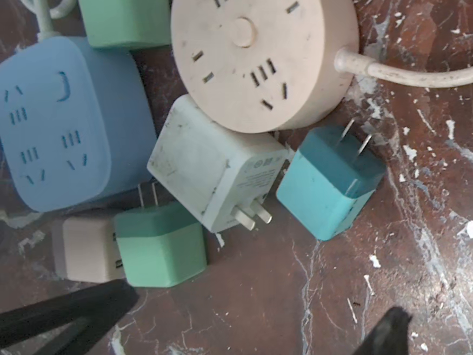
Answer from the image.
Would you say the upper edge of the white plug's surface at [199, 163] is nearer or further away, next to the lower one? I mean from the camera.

Nearer

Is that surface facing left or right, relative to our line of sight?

Left

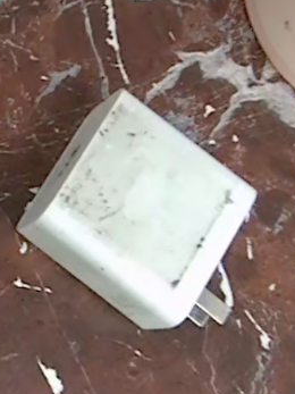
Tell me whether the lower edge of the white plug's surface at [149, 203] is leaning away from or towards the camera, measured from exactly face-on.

Towards the camera

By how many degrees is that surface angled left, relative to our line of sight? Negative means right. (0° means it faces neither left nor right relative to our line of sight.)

-27

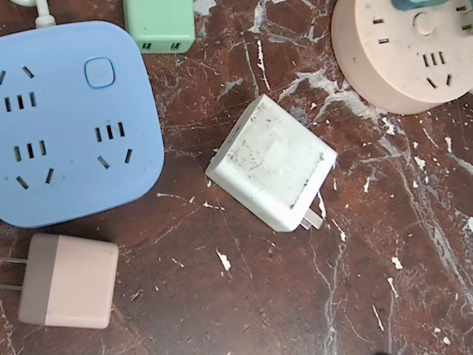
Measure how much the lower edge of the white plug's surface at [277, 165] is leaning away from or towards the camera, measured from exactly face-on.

Towards the camera by 8 deg

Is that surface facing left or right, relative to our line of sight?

Right

